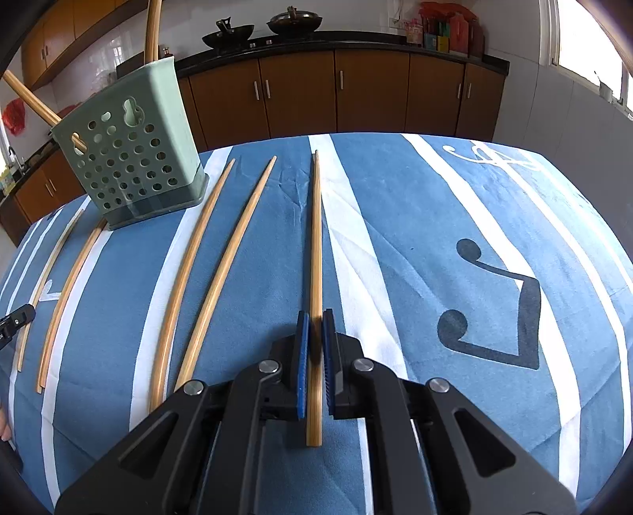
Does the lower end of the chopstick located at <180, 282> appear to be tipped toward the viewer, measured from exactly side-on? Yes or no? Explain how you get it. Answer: Ends: lower <153, 413>; upper <232, 158>
Axis, upper to lower (right, down, forward): x=0.04, y=0.77, z=-0.64
Result: yes
